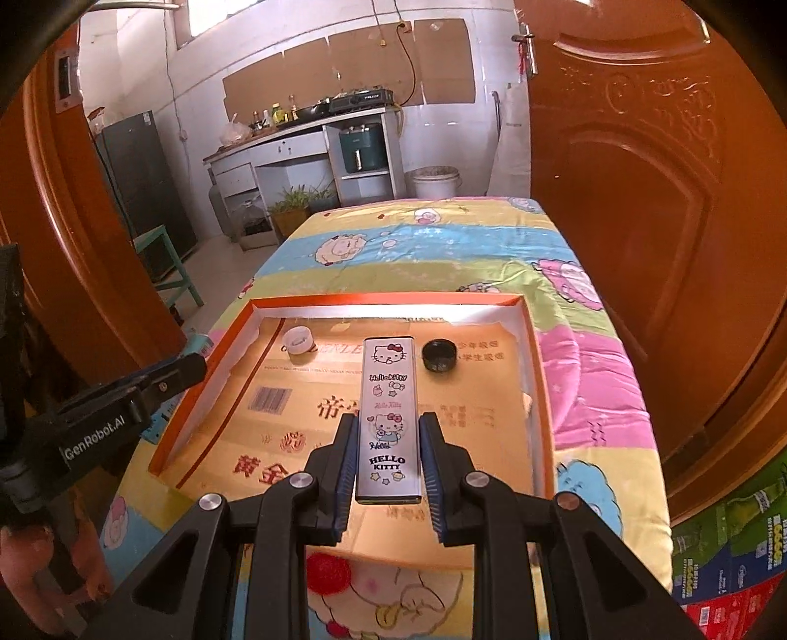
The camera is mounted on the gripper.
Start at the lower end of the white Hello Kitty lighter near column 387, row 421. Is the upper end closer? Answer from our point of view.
no
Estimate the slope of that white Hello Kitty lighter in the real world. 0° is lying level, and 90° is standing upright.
8°
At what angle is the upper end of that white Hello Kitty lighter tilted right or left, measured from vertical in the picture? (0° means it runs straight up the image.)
left by 1°
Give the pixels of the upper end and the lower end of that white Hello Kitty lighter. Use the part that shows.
column 386, row 336 and column 388, row 505
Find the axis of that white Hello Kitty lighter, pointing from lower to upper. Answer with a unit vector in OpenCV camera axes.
[-0.02, -0.74, 0.67]
